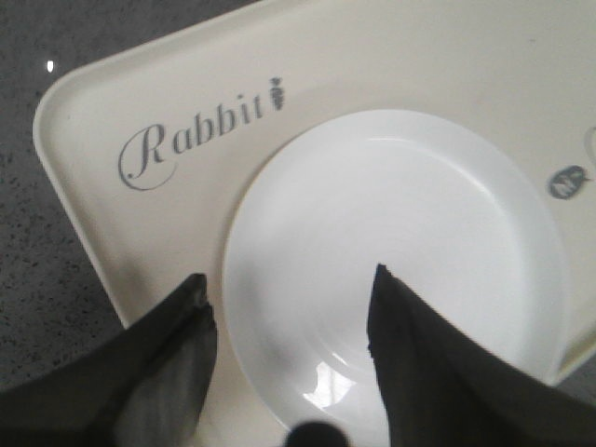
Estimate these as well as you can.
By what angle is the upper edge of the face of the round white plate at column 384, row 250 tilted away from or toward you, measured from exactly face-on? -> away from me by 8°
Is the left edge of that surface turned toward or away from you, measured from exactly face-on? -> toward me
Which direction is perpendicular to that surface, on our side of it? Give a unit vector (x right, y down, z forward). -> (0.19, -0.17, -0.97)
